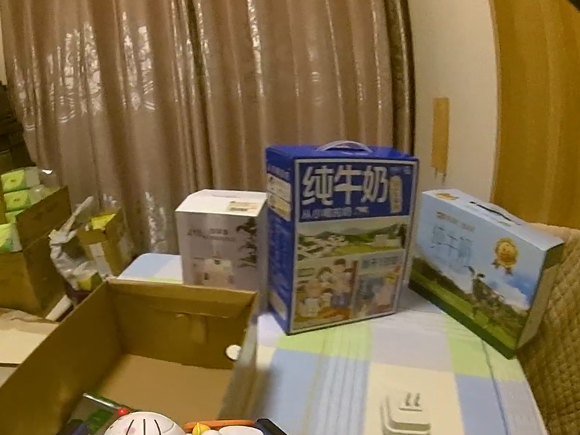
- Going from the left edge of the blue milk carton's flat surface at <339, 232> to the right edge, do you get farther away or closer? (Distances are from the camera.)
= farther away
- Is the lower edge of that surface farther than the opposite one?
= yes
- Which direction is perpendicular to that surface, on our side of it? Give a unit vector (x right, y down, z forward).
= [0.42, 0.30, -0.86]
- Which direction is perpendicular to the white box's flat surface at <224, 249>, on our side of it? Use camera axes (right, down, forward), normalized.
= [-0.14, 0.31, -0.94]
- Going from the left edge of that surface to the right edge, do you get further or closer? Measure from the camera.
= closer
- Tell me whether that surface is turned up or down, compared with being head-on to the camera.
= down
